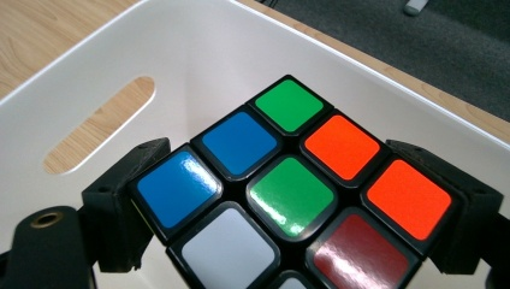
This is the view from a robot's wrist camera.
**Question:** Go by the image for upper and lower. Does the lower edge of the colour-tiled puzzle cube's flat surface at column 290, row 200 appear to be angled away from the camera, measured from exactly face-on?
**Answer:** No.

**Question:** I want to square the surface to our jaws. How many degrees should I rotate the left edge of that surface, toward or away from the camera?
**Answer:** Turn it toward the camera by 1 degree.

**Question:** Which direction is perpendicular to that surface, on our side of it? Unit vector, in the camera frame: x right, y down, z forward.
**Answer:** [-0.01, -0.48, -0.88]

